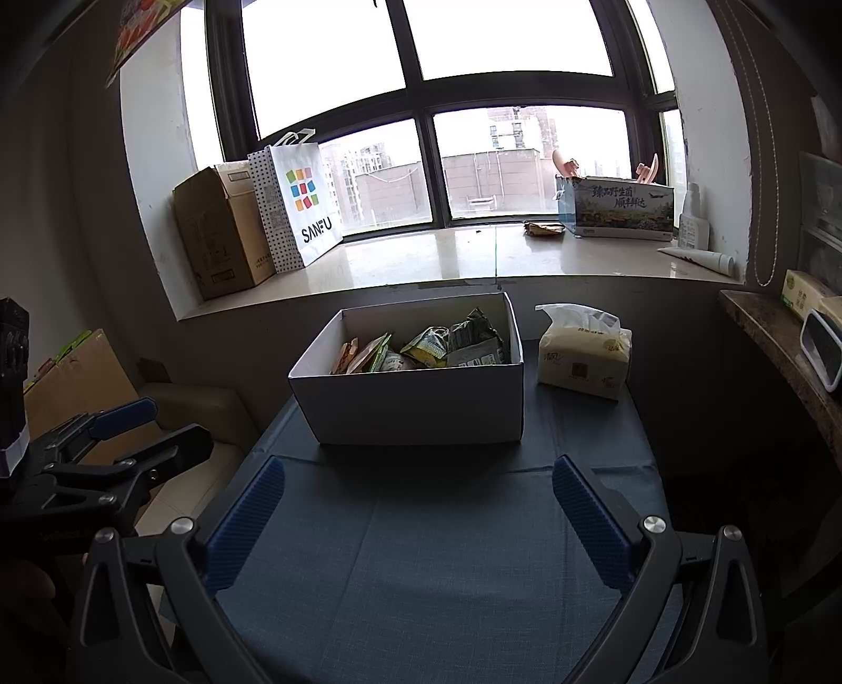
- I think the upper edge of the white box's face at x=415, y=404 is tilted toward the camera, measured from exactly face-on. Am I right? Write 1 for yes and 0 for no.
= 1
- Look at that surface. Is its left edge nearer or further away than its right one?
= further away
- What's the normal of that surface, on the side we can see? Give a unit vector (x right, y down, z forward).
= (-0.14, 0.48, -0.86)
